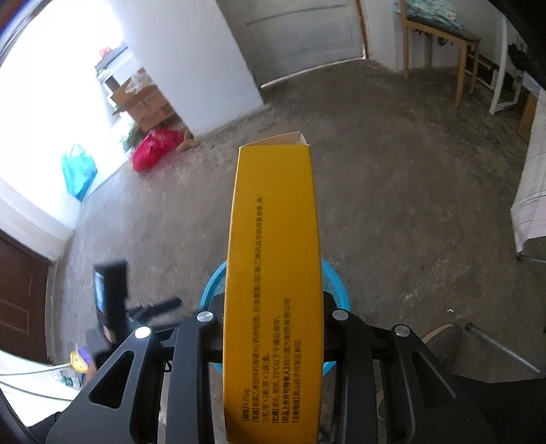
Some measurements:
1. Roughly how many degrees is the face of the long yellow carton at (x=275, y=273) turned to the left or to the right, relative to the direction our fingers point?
to the left by 3°
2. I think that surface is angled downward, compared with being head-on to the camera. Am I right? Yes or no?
no
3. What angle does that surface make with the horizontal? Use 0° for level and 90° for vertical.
15°
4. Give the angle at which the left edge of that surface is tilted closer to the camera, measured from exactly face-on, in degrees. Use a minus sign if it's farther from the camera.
-1
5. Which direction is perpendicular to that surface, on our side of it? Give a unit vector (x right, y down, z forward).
x=-0.03, y=-0.42, z=-0.91
